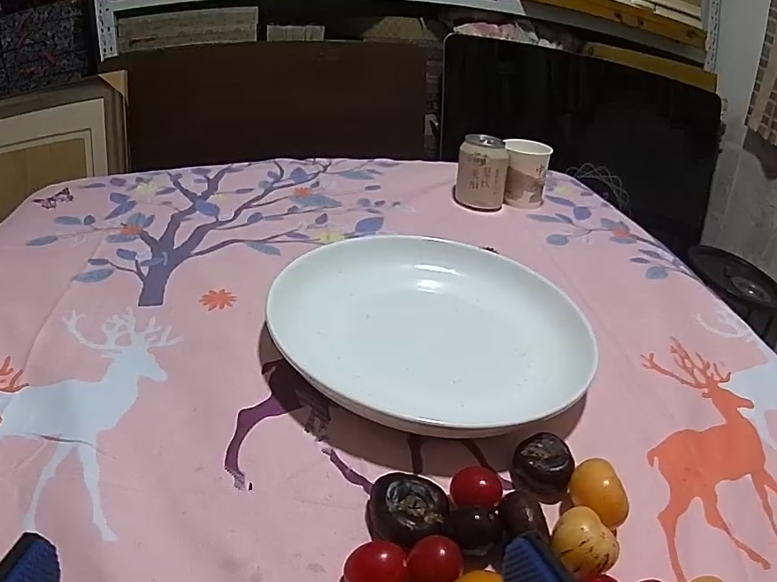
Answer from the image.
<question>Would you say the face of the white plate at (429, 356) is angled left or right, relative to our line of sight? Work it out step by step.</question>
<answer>Normal (right, down, forward): [0.10, -0.86, -0.49]
Result: Right.</answer>
